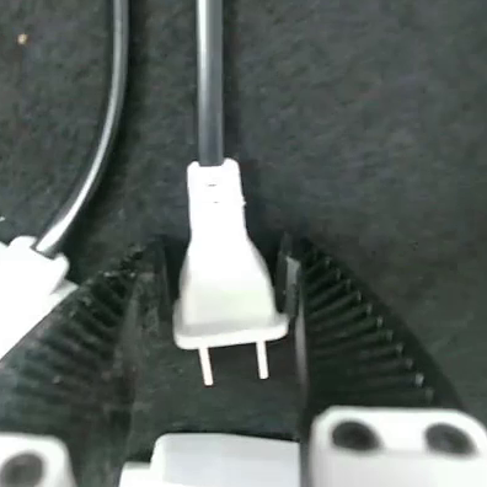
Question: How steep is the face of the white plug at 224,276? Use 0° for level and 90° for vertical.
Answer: 14 deg.

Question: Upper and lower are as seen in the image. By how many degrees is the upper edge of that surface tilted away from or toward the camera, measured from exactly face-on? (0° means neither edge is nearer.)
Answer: 19 deg toward.

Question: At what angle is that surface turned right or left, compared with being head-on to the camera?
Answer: 2 deg right.

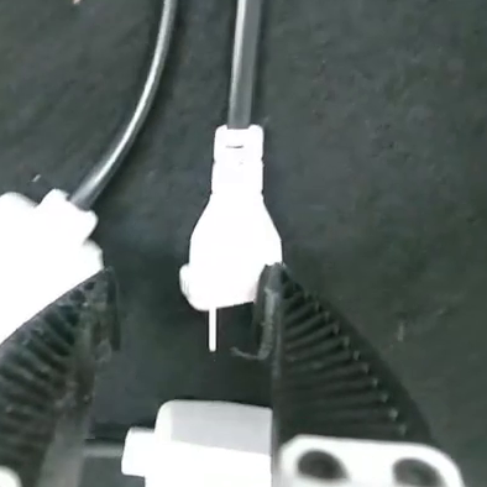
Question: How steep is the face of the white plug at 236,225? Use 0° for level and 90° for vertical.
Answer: 6 deg.

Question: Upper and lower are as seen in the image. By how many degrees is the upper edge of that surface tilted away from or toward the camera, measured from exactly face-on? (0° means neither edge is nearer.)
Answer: 19 deg toward.

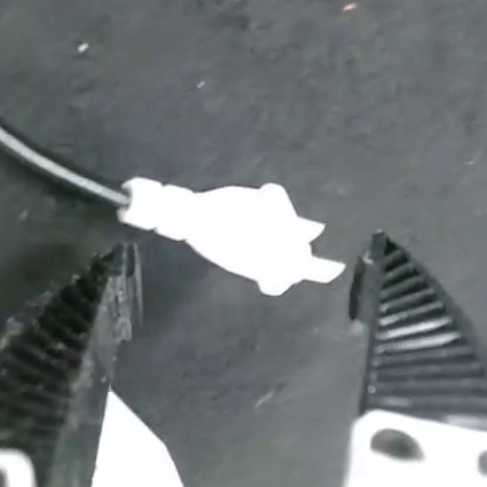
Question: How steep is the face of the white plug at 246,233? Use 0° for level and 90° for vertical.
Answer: 1 deg.

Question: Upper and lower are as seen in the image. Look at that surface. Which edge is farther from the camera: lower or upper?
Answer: Lower.

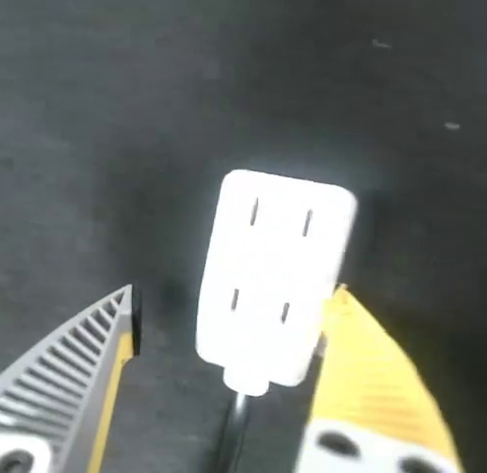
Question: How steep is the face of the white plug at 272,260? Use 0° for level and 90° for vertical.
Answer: 6 deg.

